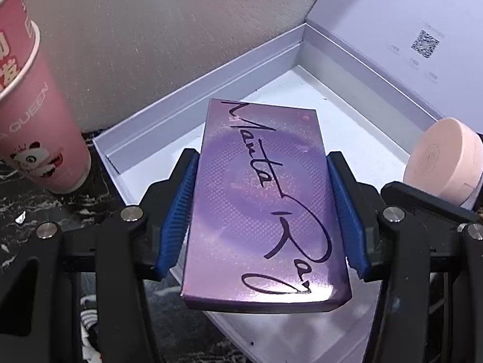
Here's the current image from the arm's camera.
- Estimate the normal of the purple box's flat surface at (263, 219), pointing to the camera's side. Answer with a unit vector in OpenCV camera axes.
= (0.13, -0.56, -0.82)
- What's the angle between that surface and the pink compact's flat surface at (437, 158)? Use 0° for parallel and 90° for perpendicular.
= 78°
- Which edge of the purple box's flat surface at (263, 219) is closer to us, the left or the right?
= left
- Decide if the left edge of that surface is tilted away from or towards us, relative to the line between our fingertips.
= towards
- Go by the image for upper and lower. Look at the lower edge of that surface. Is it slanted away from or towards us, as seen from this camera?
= towards
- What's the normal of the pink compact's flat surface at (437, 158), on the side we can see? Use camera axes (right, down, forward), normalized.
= (-0.89, -0.45, -0.09)
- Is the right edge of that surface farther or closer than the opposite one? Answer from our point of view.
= closer
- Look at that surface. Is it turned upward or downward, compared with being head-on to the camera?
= up
